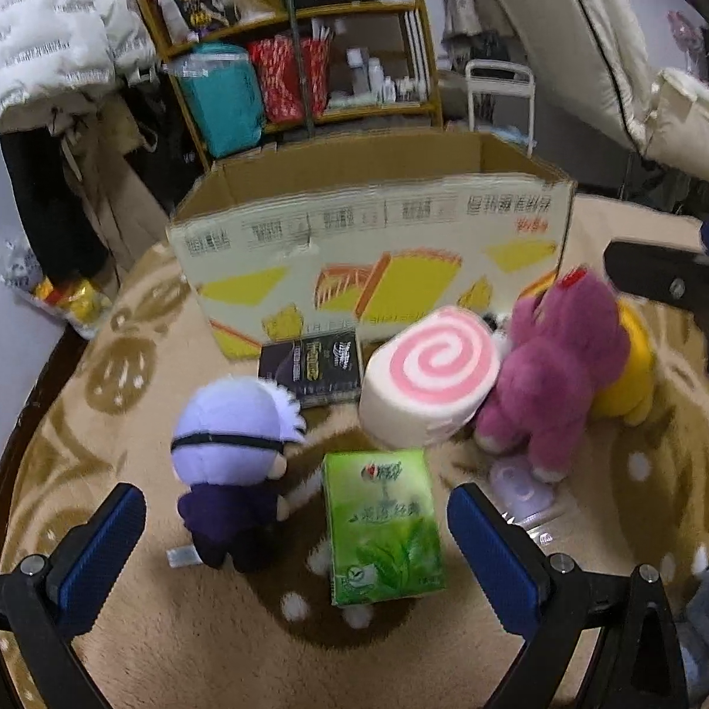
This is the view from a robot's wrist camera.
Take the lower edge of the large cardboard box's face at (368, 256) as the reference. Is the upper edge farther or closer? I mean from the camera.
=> closer
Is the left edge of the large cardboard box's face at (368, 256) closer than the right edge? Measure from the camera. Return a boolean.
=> true
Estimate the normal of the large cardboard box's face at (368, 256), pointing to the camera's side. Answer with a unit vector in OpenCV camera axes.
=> (0.08, 0.73, -0.67)
